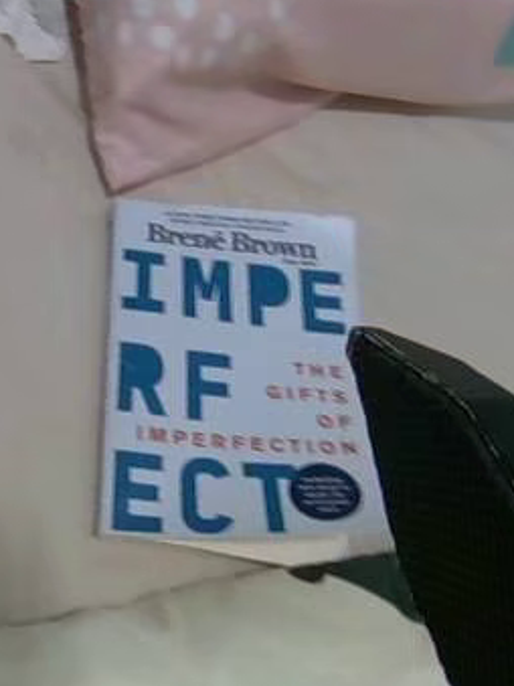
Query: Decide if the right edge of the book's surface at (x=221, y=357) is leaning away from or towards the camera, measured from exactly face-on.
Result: Away.
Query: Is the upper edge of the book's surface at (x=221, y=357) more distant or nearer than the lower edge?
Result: More distant.
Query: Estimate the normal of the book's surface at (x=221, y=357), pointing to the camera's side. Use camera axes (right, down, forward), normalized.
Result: (0.29, -0.43, -0.86)
